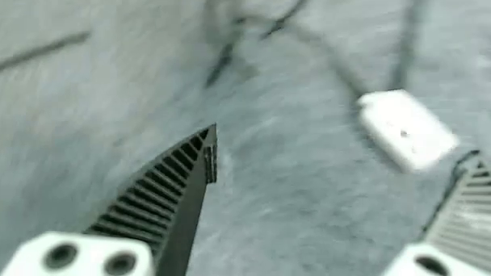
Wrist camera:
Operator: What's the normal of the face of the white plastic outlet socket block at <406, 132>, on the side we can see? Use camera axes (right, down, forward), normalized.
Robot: x=-0.17, y=-0.22, z=-0.96
